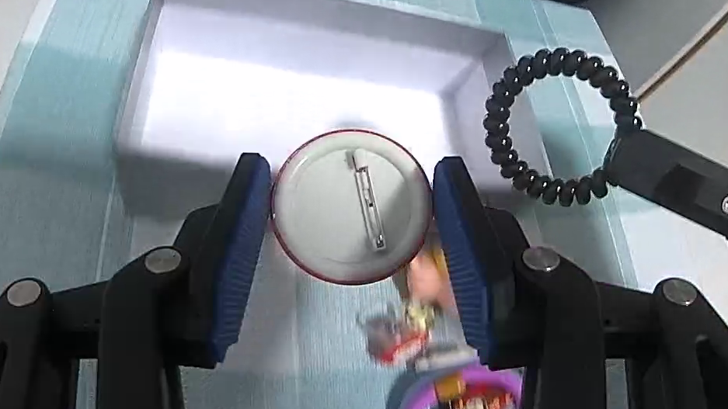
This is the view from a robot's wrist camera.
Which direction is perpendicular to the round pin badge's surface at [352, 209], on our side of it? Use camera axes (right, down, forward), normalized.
[0.01, -0.22, -0.98]
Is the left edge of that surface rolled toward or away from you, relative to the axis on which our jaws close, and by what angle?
2° away
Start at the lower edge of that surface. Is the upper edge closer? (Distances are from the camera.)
no
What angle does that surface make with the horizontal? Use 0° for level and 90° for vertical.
21°
